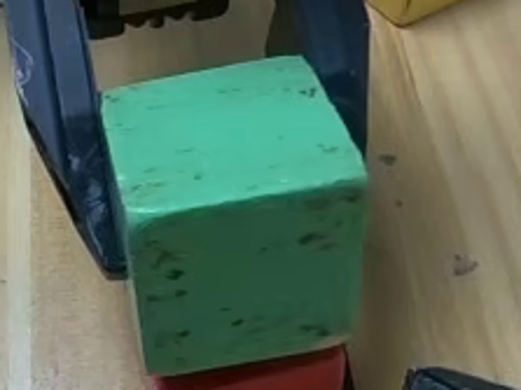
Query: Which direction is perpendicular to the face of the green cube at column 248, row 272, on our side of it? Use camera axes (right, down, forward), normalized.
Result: [0.22, 0.63, -0.74]
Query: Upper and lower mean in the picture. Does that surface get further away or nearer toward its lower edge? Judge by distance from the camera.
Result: Further away
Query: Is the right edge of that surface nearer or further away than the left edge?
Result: Further away
